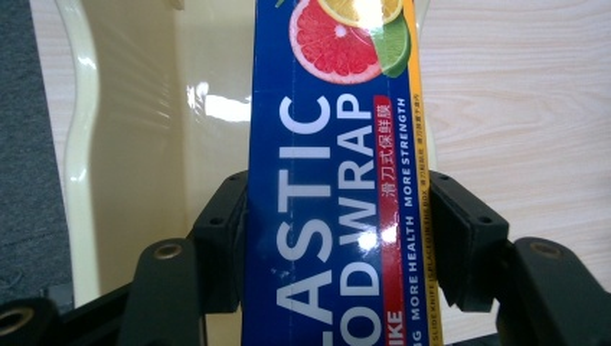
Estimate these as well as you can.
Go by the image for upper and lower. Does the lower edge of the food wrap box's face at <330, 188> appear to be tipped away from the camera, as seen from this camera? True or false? false
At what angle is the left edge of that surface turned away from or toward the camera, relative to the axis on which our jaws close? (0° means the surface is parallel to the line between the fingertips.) 1° toward
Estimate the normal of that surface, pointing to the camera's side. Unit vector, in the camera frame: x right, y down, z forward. x=0.02, y=-0.20, z=-0.98
